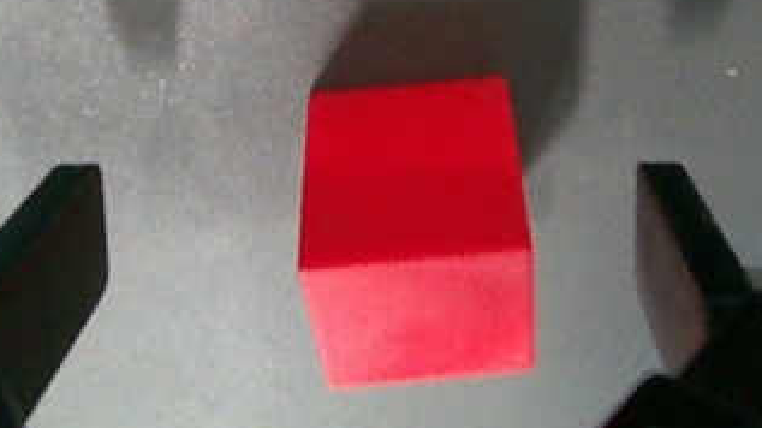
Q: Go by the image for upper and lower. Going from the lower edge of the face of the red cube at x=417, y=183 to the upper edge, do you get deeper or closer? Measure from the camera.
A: Deeper.
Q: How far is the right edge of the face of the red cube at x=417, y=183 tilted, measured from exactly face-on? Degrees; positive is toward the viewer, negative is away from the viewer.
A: 6
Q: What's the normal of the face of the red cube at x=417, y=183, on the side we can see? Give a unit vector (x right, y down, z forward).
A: x=-0.11, y=-0.58, z=-0.81
